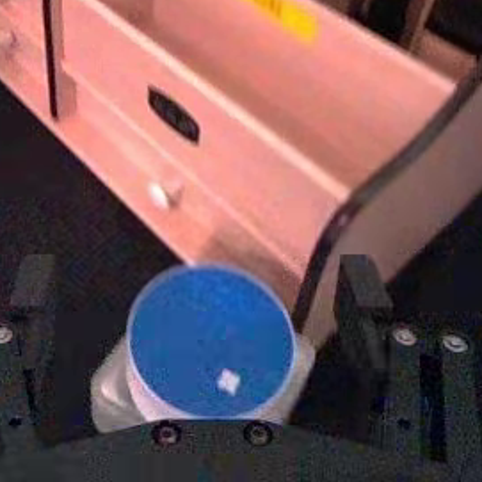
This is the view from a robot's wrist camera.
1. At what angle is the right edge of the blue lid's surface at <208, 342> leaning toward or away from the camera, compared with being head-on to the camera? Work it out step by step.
Normal (right, down, forward): (0.13, -0.55, -0.83)
Result: 6° away
